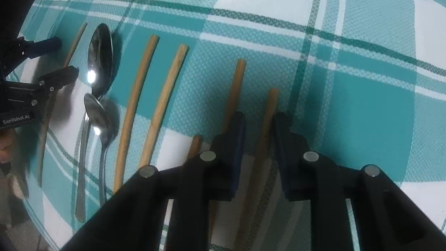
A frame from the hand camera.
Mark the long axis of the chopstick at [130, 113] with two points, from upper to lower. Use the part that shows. [156, 34] and [117, 194]
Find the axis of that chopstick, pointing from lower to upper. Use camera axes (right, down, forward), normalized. x=0.23, y=-0.97, z=-0.01
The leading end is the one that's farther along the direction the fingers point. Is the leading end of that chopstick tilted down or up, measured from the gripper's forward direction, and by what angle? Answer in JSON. {"direction": "up", "degrees": 56}
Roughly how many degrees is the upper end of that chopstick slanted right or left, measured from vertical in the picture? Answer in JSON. {"direction": "right", "degrees": 14}
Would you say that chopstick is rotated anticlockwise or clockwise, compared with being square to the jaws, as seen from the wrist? Clockwise.
